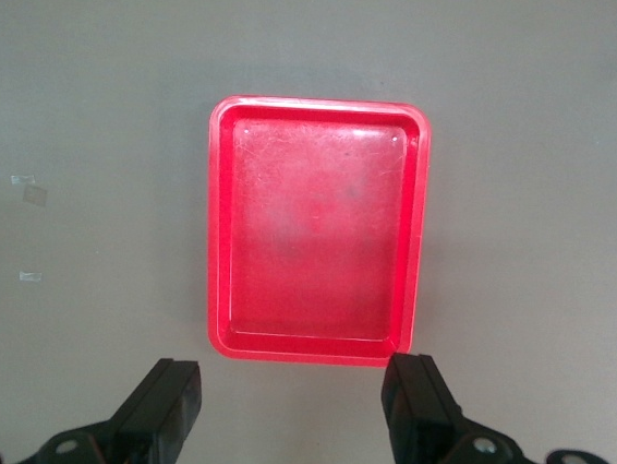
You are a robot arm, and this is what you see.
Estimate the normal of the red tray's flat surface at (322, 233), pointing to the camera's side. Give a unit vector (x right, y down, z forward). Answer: (-0.05, 0.16, -0.99)
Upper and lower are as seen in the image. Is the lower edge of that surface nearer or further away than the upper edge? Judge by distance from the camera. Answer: Further away
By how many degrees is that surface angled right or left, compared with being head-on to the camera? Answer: 1 deg left
